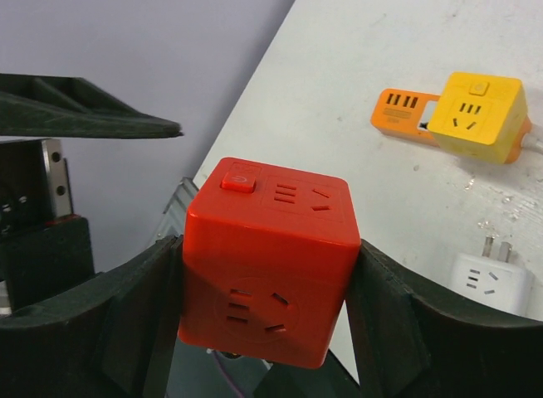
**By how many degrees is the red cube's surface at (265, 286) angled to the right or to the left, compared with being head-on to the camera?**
6 degrees left

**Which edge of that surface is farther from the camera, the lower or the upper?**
lower

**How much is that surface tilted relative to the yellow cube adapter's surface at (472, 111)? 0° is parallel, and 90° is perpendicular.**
50 degrees

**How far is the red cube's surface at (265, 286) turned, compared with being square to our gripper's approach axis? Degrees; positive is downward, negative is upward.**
-27

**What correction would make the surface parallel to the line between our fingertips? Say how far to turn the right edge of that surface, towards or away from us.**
turn it 4 degrees away from us

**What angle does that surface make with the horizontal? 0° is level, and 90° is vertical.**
51 degrees

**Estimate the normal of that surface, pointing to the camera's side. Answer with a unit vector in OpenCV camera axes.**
[-0.07, 0.39, -0.92]

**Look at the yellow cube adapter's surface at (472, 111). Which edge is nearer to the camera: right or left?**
right

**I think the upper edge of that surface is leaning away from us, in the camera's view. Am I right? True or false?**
true

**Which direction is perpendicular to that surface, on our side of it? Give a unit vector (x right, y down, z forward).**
[-0.64, -0.21, -0.74]

